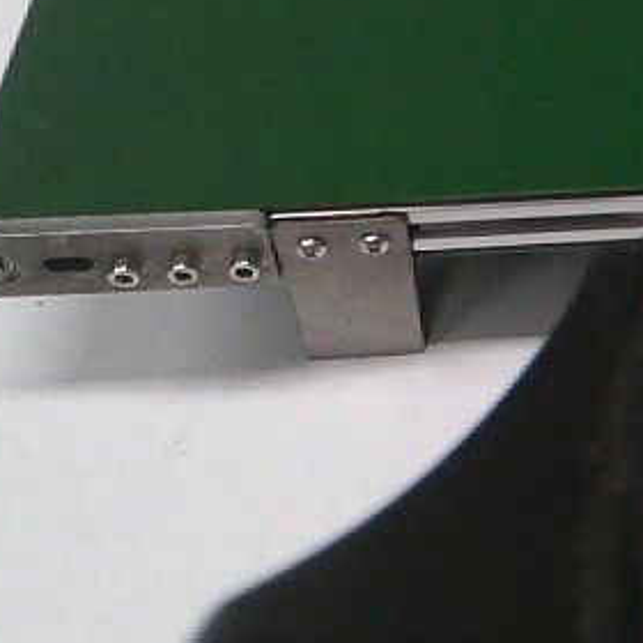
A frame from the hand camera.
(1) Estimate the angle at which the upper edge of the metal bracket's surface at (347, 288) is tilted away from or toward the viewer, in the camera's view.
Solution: Toward by 58°.
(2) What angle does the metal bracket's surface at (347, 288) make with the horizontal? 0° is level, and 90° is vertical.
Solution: 90°.
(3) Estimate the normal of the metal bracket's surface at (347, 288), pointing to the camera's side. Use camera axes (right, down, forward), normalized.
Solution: [-0.05, 0.86, -0.50]
